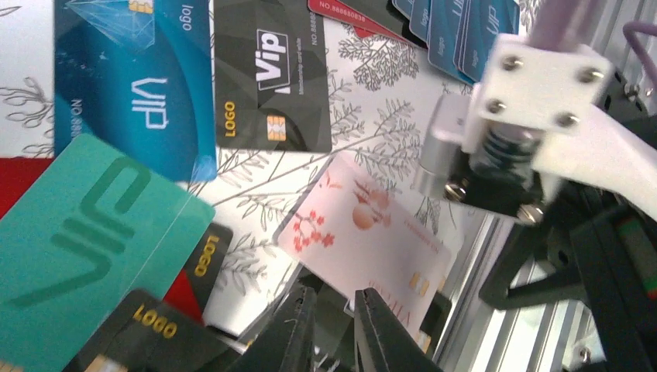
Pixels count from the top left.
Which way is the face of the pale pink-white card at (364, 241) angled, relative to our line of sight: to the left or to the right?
Right.
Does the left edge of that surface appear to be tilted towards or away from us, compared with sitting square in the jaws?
Towards.
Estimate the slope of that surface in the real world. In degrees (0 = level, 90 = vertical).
1°.
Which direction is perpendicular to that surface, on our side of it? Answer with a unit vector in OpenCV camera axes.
x=0.44, y=-0.15, z=-0.88
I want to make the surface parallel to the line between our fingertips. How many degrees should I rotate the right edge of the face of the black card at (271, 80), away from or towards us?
Turn it towards us by 27°.
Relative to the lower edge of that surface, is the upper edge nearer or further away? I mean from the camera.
Further away.
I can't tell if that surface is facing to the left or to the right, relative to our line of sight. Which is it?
Right.
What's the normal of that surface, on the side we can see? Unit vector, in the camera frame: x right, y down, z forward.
x=0.43, y=-0.15, z=-0.89
